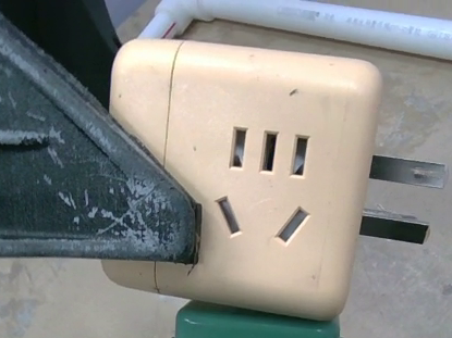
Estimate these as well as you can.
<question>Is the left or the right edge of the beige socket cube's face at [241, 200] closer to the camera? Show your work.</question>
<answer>Normal (right, down, forward): (-0.19, -0.03, -0.98)
Result: The right edge.</answer>
